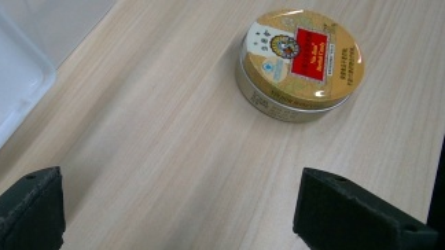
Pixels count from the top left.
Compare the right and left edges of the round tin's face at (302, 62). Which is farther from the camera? the right edge
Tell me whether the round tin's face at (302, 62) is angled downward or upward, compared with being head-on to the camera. upward
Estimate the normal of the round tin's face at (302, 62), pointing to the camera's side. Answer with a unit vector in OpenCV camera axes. x=0.25, y=-0.50, z=-0.83
